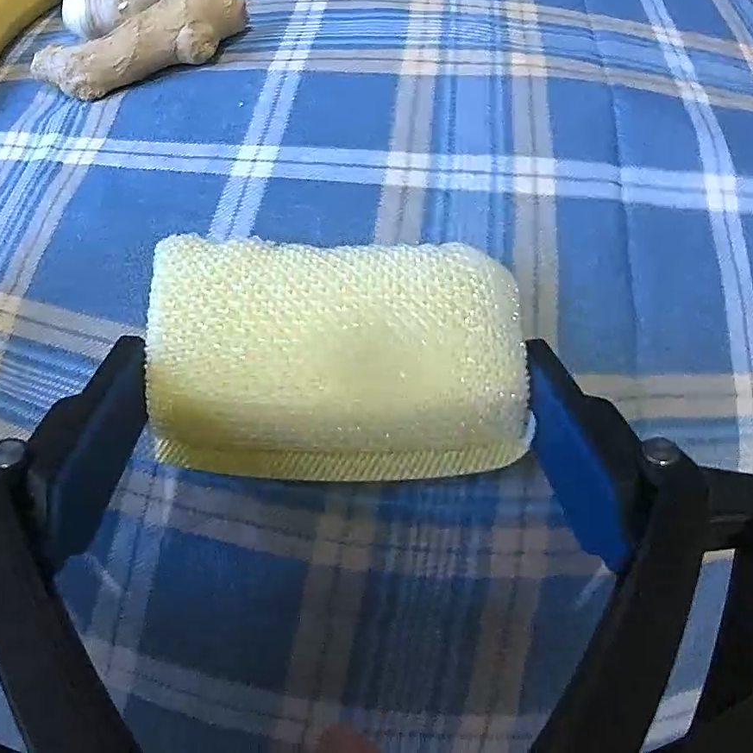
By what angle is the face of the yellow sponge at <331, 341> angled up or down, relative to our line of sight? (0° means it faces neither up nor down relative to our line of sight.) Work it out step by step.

Normal (right, down, forward): x=0.01, y=-0.23, z=-0.97
Result: up by 17°

